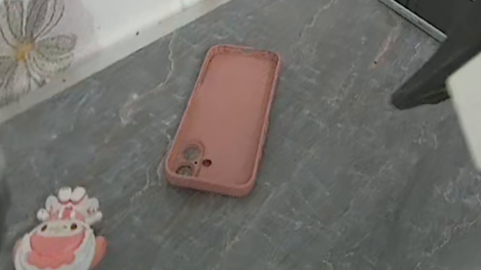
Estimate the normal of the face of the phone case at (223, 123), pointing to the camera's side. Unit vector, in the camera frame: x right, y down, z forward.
x=-0.04, y=-0.67, z=-0.74
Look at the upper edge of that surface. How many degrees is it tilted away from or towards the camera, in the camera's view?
43° away from the camera.
